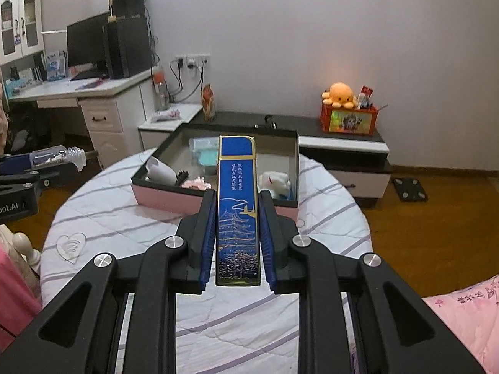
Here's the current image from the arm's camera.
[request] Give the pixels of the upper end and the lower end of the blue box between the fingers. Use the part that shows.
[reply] (238, 135) and (235, 286)
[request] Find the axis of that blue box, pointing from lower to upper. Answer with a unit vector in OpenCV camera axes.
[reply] x=-0.01, y=-0.89, z=0.45
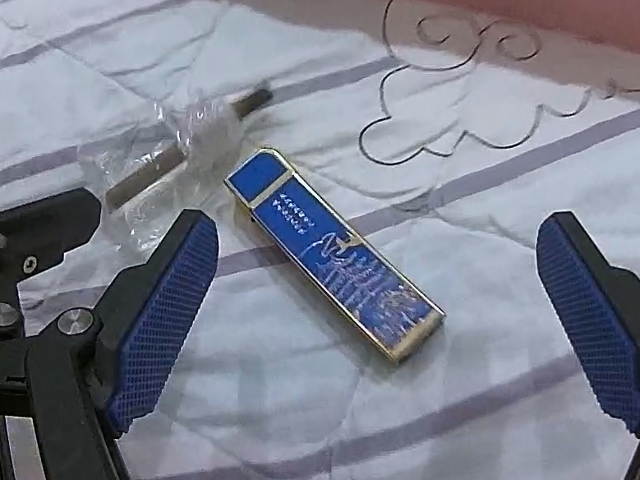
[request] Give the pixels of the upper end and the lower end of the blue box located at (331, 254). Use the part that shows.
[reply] (245, 161) and (421, 343)
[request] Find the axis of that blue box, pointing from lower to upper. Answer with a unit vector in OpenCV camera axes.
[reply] x=-0.65, y=-0.69, z=0.33
